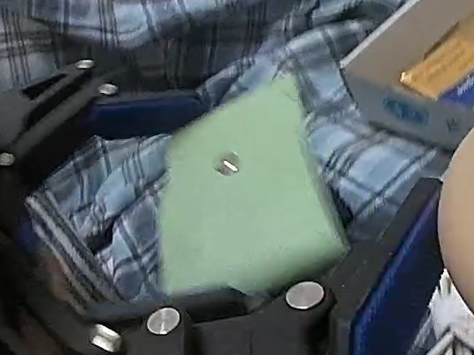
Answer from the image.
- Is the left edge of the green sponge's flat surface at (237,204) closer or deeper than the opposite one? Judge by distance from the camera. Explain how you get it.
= Normal (right, down, forward): x=-0.52, y=-0.62, z=-0.59
Result: deeper
